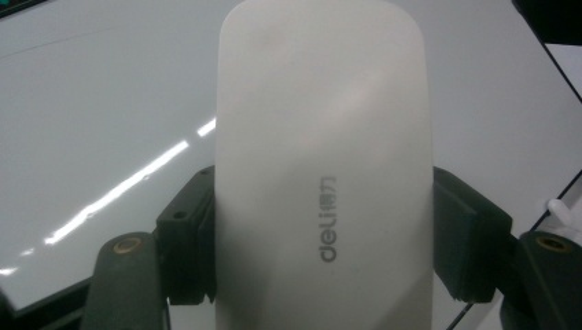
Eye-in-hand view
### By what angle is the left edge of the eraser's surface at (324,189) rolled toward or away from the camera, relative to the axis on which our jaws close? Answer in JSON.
{"direction": "none", "degrees": 0}

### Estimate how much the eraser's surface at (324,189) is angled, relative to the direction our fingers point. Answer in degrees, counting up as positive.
21

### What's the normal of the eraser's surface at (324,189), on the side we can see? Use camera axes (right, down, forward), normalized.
[0.00, -0.06, -1.00]

